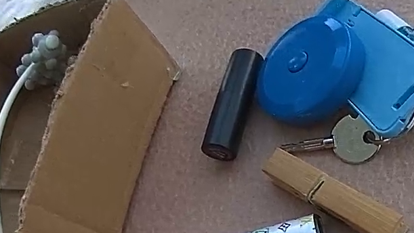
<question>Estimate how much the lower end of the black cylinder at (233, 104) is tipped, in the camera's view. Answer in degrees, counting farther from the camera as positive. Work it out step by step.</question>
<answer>Ends: lower (216, 159); upper (251, 49)
Axis, upper to lower (right, down, forward): x=-0.27, y=0.86, z=-0.44
Result: -29</answer>
